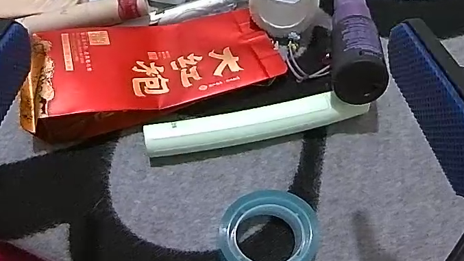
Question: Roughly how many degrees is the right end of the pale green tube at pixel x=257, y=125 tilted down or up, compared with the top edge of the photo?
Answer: up by 11°

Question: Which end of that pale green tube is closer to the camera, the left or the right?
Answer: the left end

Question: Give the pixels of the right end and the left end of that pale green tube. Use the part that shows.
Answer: x=368, y=97 and x=145, y=142

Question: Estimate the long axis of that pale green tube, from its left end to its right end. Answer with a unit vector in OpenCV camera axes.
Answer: [0.98, -0.18, 0.10]

